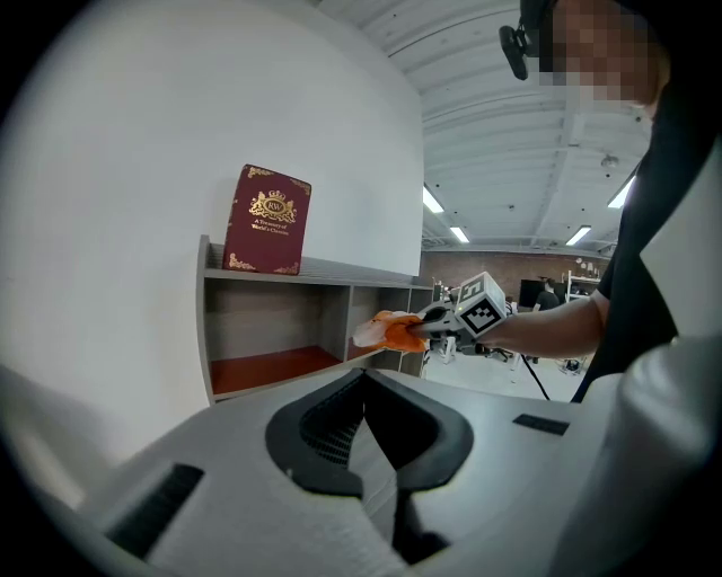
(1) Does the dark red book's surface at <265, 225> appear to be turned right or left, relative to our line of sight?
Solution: Right.
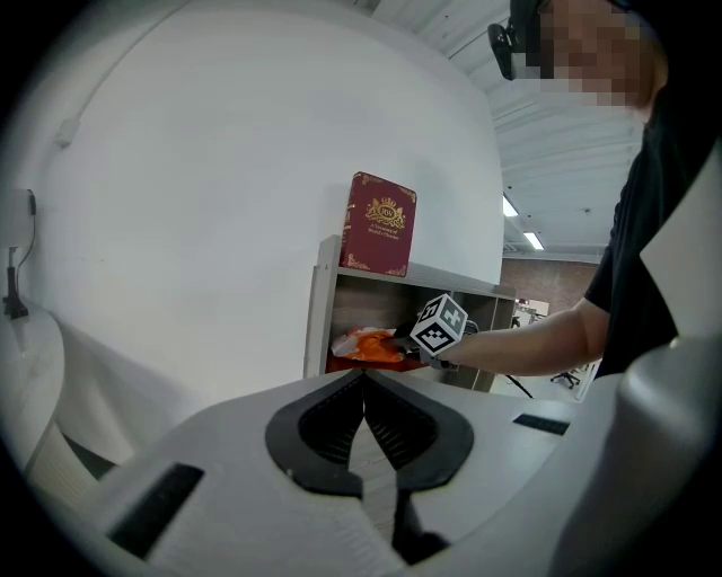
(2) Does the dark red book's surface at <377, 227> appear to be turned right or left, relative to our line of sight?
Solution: Right.
